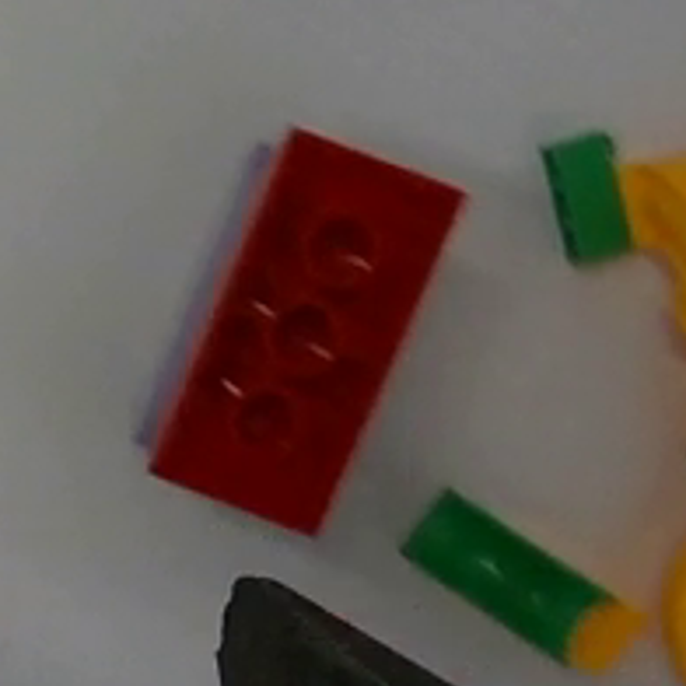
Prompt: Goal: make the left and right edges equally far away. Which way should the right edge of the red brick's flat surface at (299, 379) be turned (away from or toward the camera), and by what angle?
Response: Turn it 8° toward the camera

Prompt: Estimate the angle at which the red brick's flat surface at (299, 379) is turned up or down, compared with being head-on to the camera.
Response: 2° down

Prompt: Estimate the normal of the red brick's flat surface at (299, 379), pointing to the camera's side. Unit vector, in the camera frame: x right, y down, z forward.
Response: (0.16, 0.01, -0.99)

